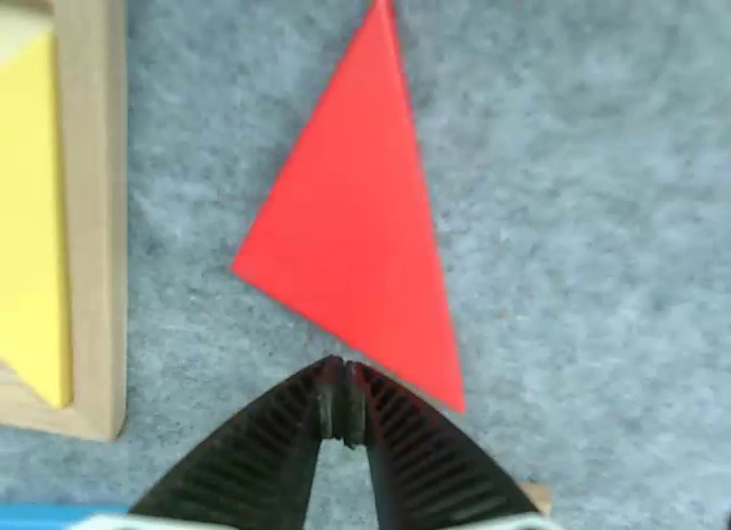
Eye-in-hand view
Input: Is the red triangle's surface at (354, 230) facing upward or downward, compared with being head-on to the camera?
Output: downward
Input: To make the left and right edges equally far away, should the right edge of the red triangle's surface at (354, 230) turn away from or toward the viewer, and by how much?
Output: turn it away from the viewer by 8°
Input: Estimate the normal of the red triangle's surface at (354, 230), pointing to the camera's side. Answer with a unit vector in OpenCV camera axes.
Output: [-0.11, 0.38, -0.92]
